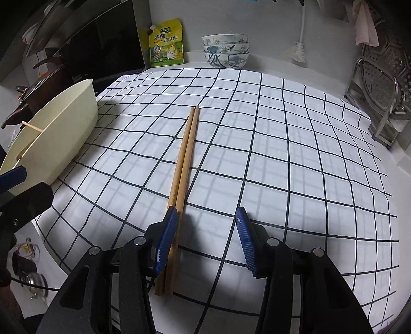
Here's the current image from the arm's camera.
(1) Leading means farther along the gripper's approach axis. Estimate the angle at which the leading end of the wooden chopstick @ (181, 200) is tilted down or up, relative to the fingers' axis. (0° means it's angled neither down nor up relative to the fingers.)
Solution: up by 40 deg
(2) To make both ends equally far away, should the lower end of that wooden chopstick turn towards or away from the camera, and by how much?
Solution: turn it away from the camera by 37 deg
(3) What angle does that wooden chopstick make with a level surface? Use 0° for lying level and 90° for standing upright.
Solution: 0 deg
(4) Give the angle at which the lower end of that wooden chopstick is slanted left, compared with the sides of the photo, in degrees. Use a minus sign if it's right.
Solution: 8
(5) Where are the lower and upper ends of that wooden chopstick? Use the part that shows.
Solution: (169, 296) and (198, 105)
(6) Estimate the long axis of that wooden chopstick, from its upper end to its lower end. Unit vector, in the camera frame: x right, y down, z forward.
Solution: (-0.06, 0.79, -0.62)
